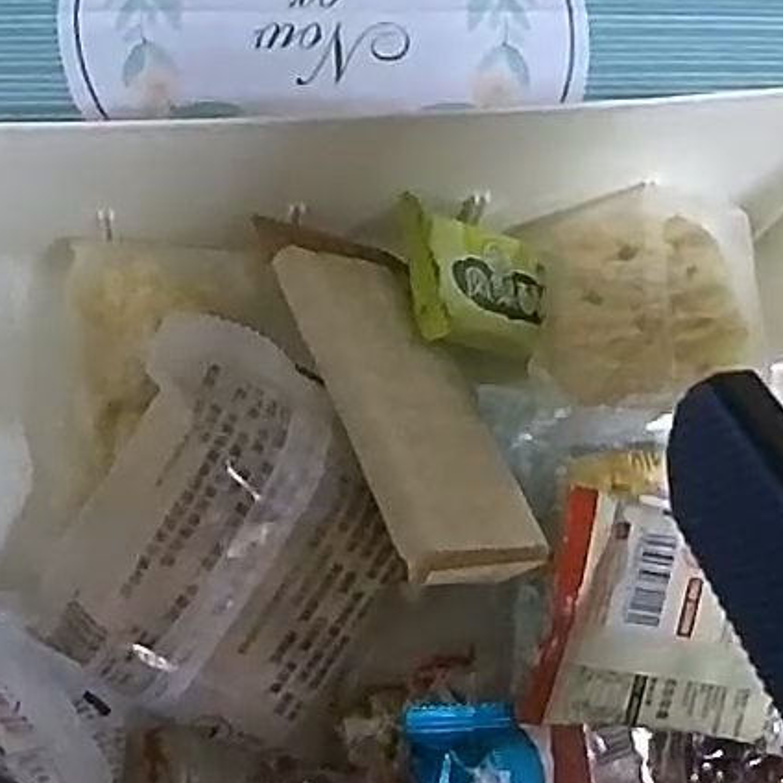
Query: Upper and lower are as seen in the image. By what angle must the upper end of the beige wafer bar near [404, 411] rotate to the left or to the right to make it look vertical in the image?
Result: turn it right by 28 degrees
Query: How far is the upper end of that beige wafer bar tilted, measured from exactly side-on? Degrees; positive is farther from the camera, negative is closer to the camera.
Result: 26
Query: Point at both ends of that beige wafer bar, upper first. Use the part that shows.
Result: [308, 230] and [499, 591]
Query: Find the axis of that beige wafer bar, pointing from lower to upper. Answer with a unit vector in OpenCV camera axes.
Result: [-0.42, -0.79, 0.44]
